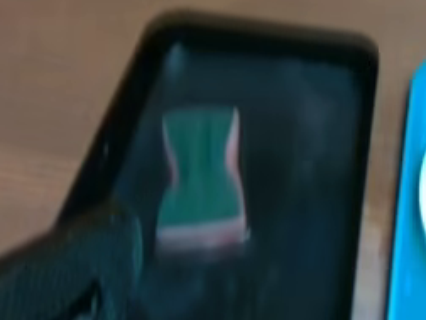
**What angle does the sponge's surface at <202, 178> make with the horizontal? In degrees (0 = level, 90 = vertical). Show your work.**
Normal (right, down, forward): [-0.14, -0.43, -0.89]
Up: [-0.14, -0.46, -0.87]
Result: 2°

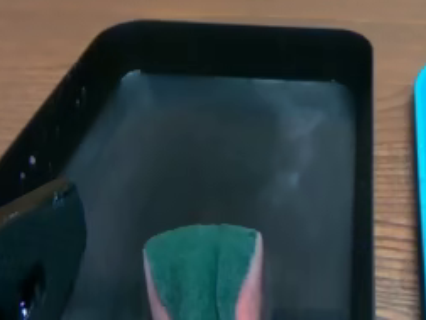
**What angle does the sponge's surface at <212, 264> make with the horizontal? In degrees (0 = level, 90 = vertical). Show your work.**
Normal (right, down, forward): [-0.04, -0.53, -0.85]
Up: [-0.11, -0.72, -0.69]
Result: 15°

